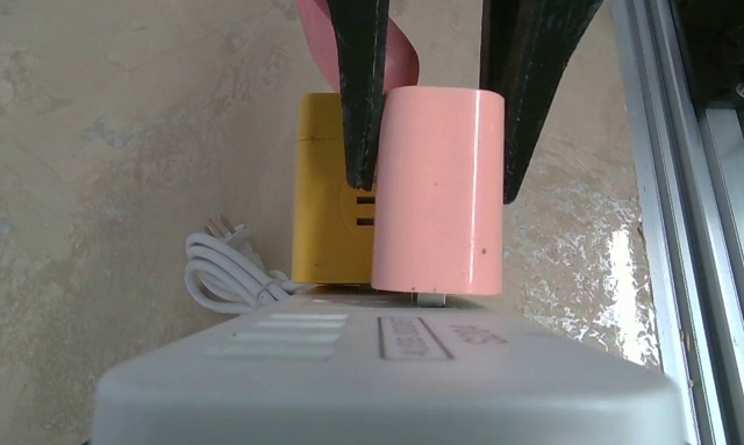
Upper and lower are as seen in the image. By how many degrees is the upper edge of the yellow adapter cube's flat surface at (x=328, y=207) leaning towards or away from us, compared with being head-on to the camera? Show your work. Normal (right, down, forward): (-0.05, -0.06, -1.00)
Result: 6° away from us.
